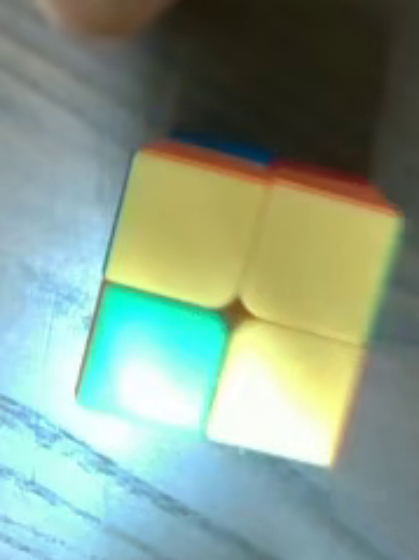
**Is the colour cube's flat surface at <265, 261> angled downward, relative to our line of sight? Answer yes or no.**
yes

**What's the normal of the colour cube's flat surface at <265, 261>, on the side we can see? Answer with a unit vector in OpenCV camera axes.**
(-0.07, 0.21, -0.97)

